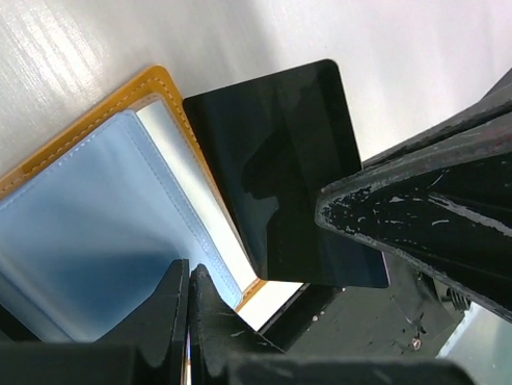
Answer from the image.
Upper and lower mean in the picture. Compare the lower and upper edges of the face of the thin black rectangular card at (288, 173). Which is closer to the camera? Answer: upper
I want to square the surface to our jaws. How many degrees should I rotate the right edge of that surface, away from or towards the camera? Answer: turn it away from the camera by 29 degrees
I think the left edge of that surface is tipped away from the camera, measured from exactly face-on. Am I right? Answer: yes
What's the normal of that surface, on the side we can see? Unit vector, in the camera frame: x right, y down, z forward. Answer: (-0.37, 0.53, -0.77)
